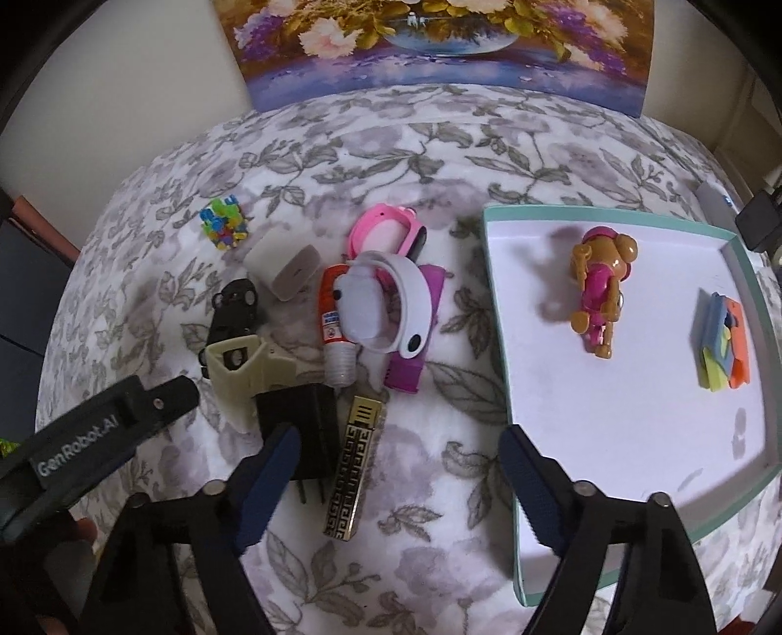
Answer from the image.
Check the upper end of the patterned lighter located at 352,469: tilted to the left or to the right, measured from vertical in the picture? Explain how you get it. Ends: upper 368,398; lower 337,539
Result: to the right
